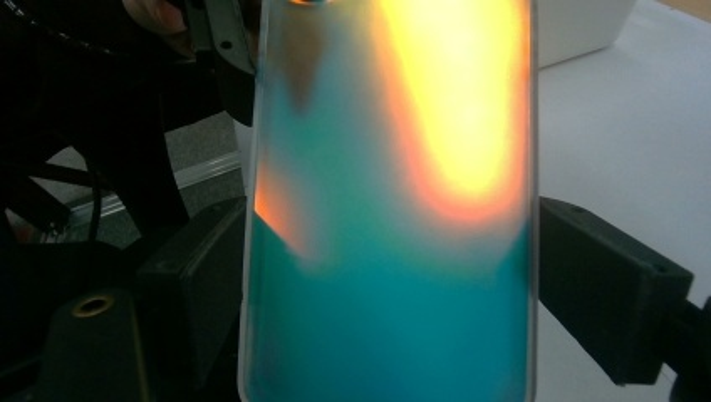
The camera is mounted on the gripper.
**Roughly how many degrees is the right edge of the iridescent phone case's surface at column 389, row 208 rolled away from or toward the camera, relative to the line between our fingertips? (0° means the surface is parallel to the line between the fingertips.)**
0 degrees

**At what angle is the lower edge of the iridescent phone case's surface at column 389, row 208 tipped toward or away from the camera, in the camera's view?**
4 degrees toward

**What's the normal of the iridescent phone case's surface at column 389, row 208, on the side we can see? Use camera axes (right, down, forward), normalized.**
[0.00, -0.09, -1.00]

